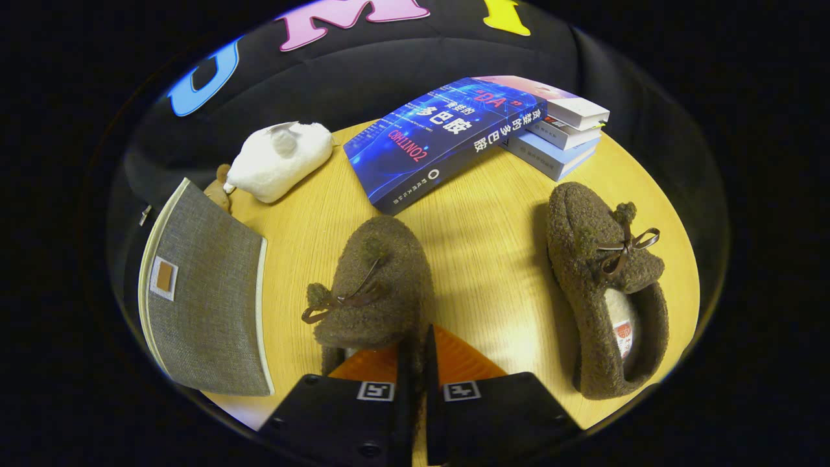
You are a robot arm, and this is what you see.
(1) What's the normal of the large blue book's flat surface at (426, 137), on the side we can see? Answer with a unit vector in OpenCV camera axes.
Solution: x=-0.41, y=-0.34, z=-0.85
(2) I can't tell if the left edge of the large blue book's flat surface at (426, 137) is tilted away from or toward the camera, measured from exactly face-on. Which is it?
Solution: Away from the camera.
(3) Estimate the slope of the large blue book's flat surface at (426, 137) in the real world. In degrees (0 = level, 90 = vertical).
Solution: 15°.
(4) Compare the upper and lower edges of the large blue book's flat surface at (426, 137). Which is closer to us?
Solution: The lower edge.
